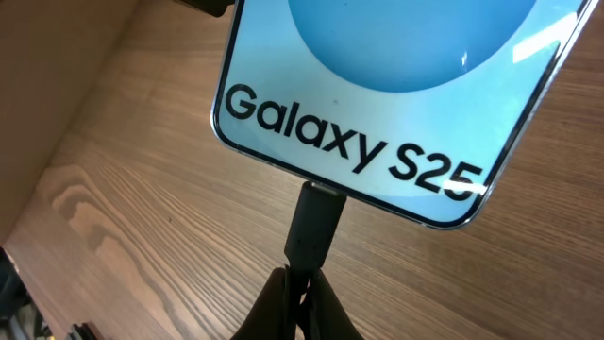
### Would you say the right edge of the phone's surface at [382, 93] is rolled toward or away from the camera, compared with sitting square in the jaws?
Toward.

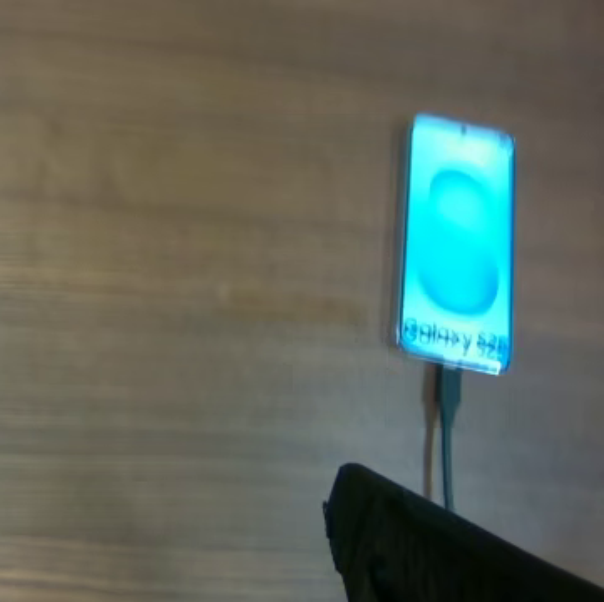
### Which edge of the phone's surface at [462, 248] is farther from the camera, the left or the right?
Right.

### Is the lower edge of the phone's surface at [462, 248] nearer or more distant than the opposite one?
Nearer.

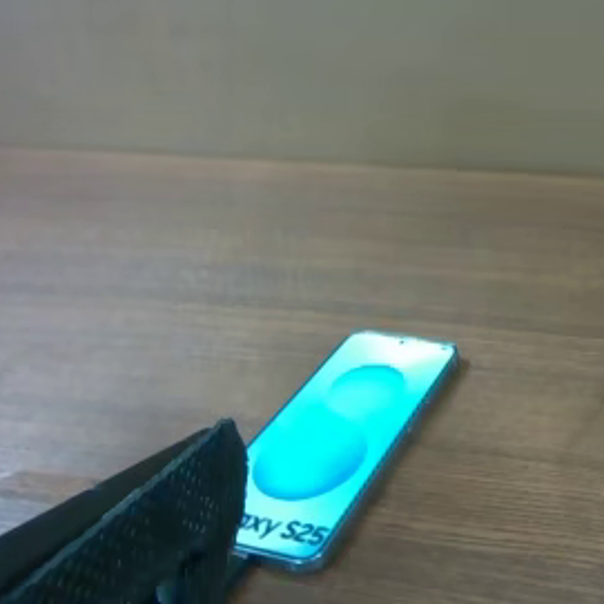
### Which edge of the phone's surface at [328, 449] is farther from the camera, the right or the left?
Left.

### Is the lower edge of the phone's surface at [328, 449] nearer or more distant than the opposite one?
Nearer.

